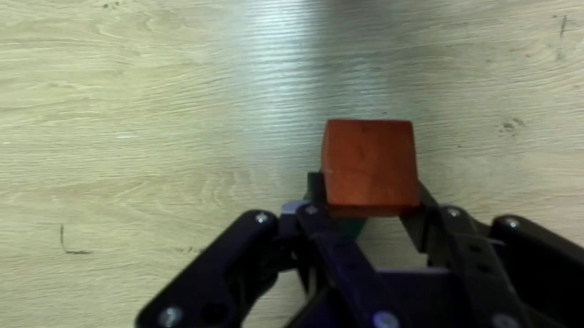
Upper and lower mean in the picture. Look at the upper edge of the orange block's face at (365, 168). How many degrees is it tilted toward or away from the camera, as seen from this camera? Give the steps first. Normal (right, down, forward): x=0.02, y=-0.36, z=-0.93
Result: 21 degrees away
